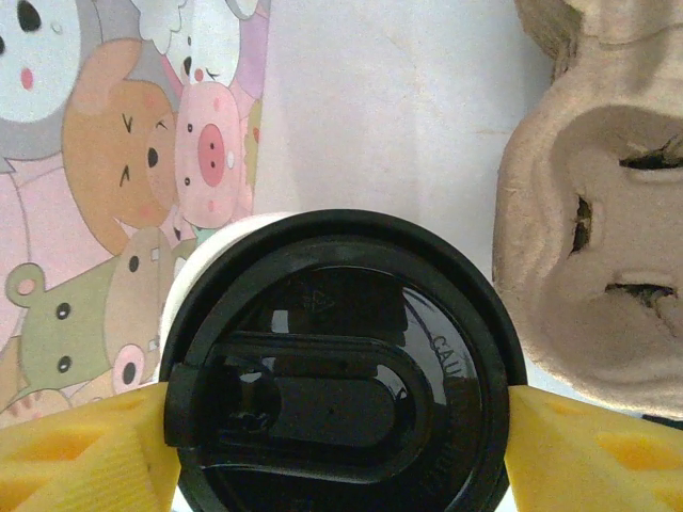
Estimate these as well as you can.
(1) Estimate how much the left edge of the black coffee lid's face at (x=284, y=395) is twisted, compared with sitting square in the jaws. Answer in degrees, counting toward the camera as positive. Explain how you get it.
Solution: Normal (right, down, forward): x=0.01, y=-0.08, z=-1.00
Line between the fingertips: x=1.00, y=0.01, z=0.00
Result: 1
